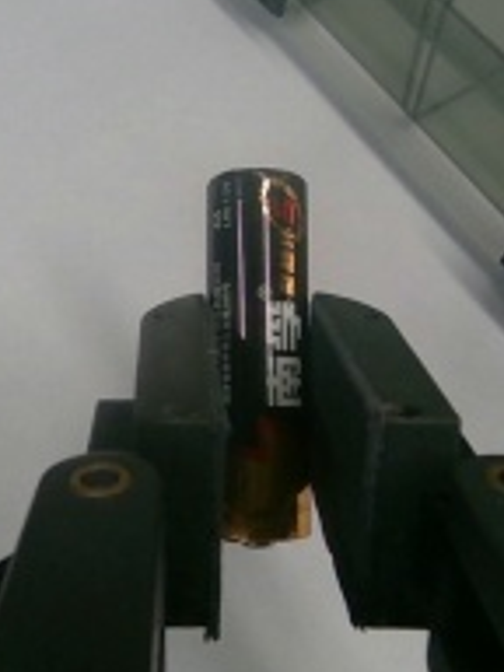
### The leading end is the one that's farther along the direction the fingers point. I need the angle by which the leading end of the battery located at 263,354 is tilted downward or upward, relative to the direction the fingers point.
70 degrees up

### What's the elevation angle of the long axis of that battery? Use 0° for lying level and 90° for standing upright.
21 degrees

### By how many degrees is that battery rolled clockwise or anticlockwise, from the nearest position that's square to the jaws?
3 degrees anticlockwise

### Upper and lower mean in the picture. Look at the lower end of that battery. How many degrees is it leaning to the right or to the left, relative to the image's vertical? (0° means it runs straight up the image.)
3 degrees right

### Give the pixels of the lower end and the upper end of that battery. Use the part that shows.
273,544 and 254,168

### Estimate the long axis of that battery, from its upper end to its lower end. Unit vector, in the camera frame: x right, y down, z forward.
(0.05, 1.00, -0.01)

